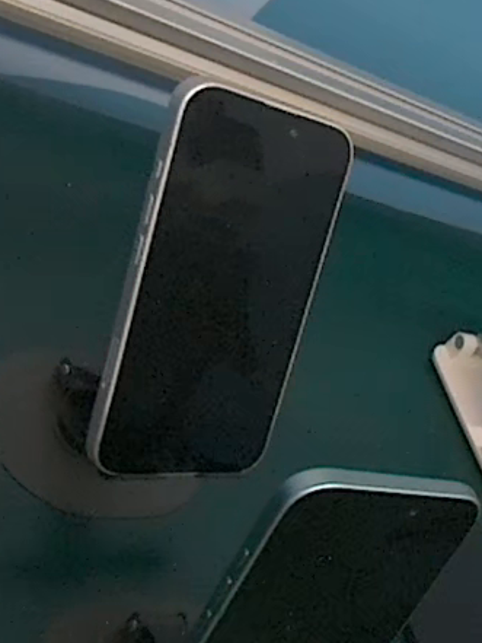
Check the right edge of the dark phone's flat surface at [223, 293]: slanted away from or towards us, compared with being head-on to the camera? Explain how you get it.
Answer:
Normal (right, down, forward): x=0.45, y=0.40, z=-0.80
Result: away from us
